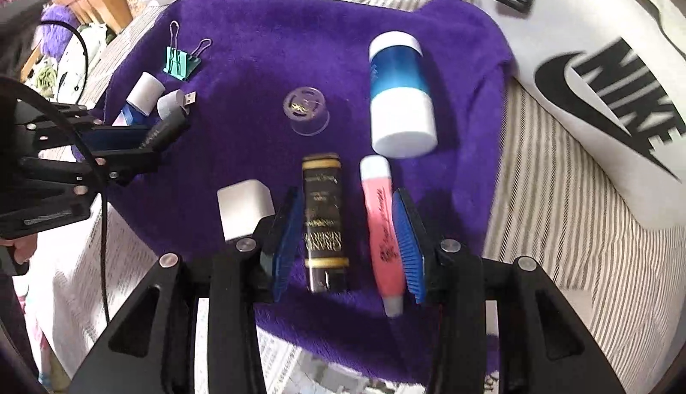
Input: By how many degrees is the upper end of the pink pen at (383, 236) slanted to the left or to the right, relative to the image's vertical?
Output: 9 degrees left
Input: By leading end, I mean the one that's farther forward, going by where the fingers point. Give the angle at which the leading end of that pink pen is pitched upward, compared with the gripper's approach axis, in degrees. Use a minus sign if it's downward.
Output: 46
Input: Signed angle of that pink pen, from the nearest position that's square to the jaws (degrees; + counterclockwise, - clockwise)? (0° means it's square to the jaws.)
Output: 10
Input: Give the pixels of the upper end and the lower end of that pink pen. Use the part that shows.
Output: (370, 155) and (394, 317)
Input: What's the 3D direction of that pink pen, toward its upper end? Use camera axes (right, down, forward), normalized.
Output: [-0.11, -0.96, 0.24]
